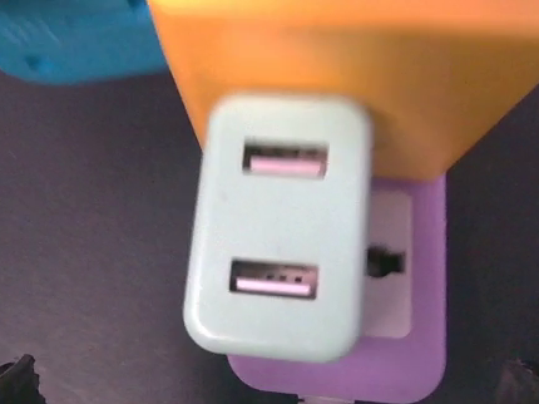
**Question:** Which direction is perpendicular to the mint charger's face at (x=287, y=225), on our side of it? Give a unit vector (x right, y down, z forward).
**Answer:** [-0.08, -0.26, -0.96]

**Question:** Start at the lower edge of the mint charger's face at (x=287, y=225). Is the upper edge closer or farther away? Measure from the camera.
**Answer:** farther away

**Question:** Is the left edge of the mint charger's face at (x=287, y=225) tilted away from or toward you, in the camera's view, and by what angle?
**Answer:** 3° away

